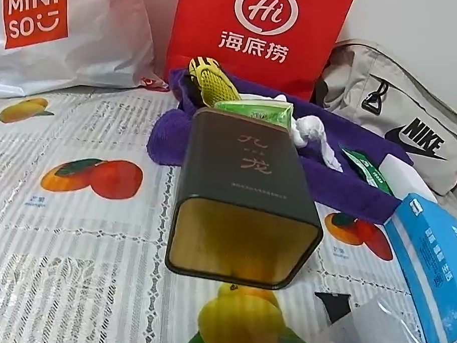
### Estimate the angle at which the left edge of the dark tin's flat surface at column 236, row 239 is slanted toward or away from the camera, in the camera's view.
2 degrees toward the camera

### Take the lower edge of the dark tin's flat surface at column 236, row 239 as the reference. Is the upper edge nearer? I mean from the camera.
Yes

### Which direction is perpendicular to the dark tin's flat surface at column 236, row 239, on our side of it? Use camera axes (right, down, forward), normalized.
(0.01, 0.54, -0.84)

